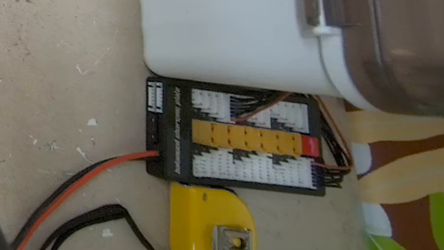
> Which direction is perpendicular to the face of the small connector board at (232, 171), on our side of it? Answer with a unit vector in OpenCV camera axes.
(0.75, 0.08, -0.66)
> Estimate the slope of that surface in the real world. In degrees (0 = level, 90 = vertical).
1 degree
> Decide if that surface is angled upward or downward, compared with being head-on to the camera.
Downward
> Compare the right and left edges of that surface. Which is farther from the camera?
The right edge
